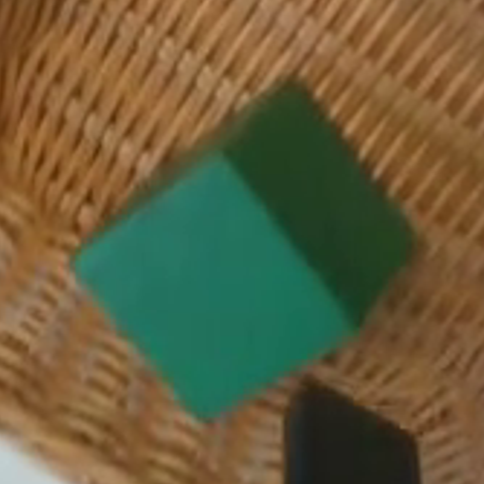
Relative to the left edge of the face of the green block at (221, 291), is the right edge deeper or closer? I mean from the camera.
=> closer
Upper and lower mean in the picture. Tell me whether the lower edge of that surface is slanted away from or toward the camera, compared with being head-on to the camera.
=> away
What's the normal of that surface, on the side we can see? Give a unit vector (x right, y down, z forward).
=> x=-0.33, y=0.42, z=-0.85
